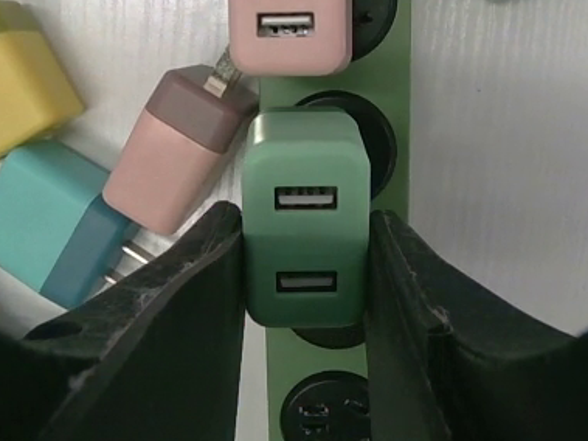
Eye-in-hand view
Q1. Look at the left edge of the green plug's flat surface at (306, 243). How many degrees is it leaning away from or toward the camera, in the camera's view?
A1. 1° toward the camera

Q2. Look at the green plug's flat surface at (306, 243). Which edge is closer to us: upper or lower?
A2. the upper edge

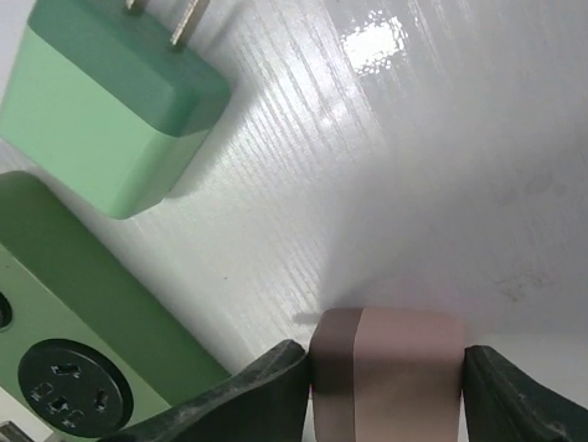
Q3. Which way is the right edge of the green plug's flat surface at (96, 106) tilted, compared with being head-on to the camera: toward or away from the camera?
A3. toward the camera

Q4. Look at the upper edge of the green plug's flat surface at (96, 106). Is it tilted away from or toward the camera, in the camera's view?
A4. toward the camera

